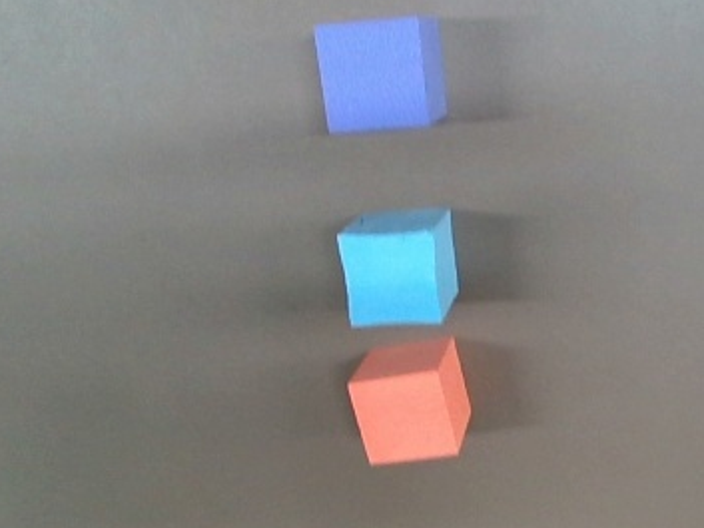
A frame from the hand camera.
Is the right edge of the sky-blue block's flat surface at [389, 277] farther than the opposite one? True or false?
false

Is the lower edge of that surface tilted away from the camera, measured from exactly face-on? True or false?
true

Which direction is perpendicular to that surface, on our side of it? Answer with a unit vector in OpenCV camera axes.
x=-0.31, y=0.31, z=-0.90

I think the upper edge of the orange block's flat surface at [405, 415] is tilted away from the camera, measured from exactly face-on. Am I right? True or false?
false

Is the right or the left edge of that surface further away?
left

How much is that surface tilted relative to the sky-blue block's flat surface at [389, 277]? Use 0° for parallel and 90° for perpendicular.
2 deg

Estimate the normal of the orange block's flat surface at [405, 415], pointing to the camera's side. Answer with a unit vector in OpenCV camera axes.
x=-0.28, y=0.29, z=-0.92

